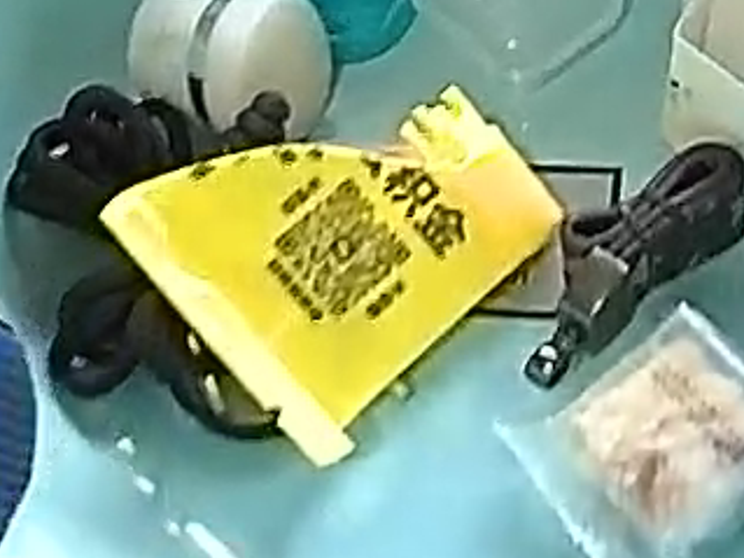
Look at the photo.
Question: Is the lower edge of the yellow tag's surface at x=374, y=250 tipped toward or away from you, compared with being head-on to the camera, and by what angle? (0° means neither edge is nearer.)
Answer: 6 degrees away.

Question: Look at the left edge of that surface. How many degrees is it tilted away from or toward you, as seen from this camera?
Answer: 16 degrees toward.

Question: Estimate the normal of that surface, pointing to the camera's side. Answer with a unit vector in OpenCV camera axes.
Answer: [0.26, 0.12, -0.96]

